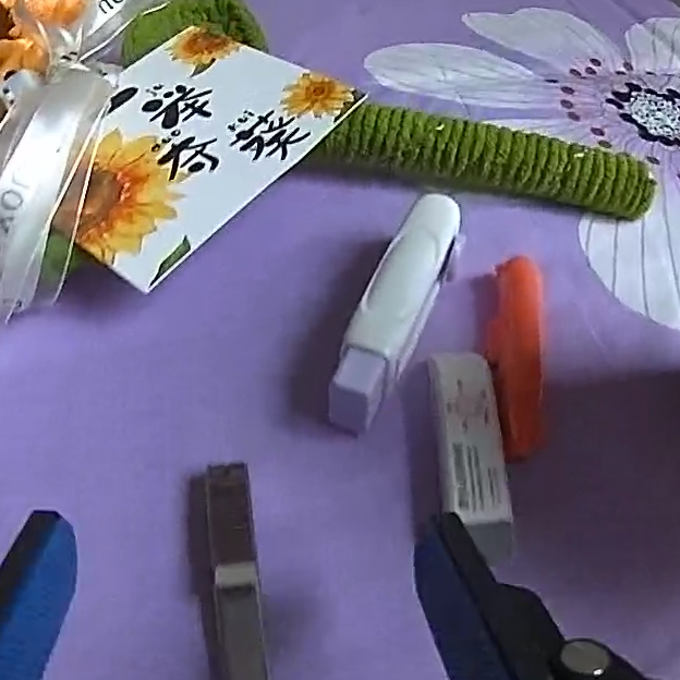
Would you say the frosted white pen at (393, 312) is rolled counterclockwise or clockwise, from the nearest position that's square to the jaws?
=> Clockwise
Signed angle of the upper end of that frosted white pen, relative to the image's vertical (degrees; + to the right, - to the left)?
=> 24
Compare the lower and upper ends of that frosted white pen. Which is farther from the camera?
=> The upper end
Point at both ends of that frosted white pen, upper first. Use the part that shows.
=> (445, 195) and (339, 427)
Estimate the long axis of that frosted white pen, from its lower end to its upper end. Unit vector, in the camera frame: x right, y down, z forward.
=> x=0.39, y=-0.77, z=0.50
